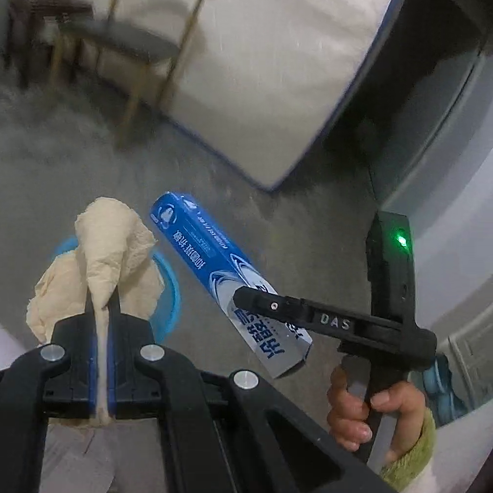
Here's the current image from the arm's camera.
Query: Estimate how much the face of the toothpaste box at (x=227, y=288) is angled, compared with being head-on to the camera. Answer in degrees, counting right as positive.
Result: -20
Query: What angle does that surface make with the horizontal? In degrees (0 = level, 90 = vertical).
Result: 64 deg
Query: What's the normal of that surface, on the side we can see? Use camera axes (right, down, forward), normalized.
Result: x=-0.29, y=-0.02, z=-0.96
